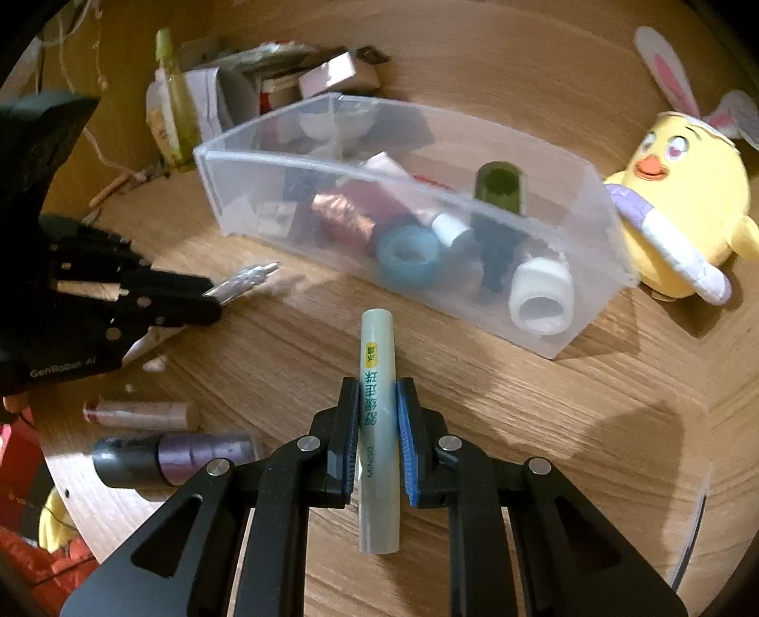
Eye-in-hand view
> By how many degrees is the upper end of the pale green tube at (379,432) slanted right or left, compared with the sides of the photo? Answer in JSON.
{"direction": "none", "degrees": 0}
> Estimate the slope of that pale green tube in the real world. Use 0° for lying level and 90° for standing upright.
5 deg
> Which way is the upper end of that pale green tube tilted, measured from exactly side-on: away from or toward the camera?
Away
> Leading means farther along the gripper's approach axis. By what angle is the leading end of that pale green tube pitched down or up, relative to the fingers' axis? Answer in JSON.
{"direction": "up", "degrees": 43}
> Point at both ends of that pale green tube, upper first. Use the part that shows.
(379,308) and (378,553)
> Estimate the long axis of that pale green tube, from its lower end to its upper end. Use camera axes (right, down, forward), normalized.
[0.00, -0.84, 0.55]
